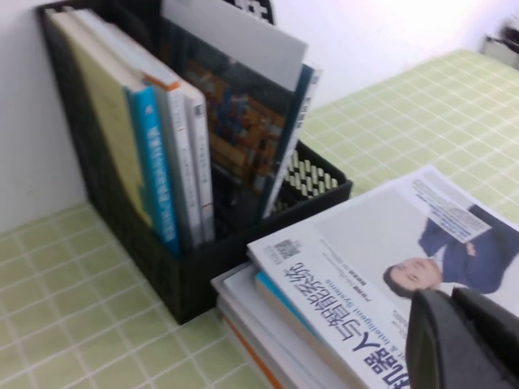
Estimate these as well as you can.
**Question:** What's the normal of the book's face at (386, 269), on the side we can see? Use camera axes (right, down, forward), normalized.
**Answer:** [0.09, -0.75, -0.65]

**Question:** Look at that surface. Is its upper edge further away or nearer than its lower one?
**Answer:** Further away

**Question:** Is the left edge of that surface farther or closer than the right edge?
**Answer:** Closer

